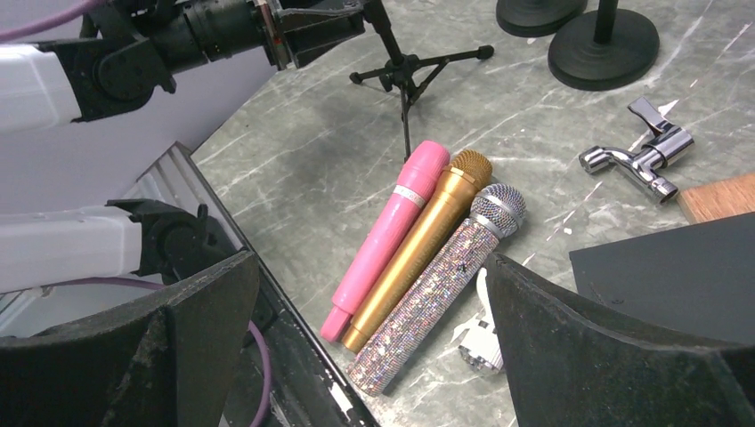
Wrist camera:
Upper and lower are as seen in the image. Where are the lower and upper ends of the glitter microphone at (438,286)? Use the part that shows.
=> (360,389) and (513,188)
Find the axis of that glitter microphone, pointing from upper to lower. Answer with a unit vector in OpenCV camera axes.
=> [-0.62, 0.78, -0.06]
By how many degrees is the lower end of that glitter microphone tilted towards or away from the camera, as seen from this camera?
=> towards by 1 deg
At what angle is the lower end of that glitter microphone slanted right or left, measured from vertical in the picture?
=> left by 37 deg
